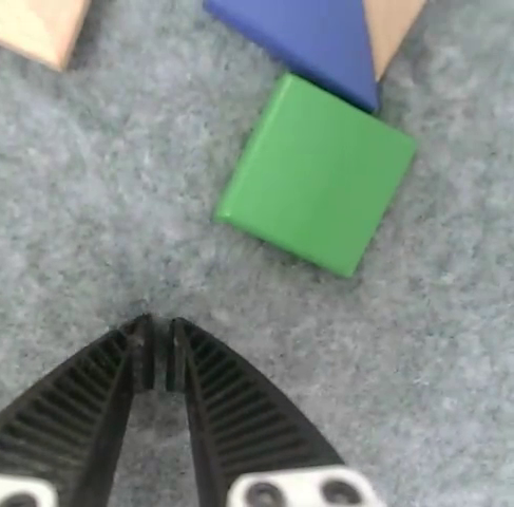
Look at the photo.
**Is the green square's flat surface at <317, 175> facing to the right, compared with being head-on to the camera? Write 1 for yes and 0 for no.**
1

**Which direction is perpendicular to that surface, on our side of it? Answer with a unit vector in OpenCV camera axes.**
x=0.31, y=0.20, z=-0.93

